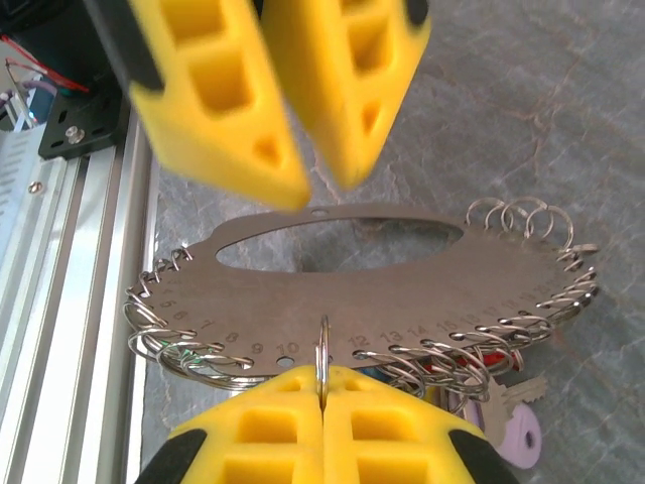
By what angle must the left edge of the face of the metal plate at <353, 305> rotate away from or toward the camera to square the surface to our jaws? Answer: turn it away from the camera by 1°
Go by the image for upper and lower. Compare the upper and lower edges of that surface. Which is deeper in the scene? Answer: upper
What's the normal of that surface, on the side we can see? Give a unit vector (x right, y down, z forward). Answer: x=0.02, y=-0.92, z=-0.38
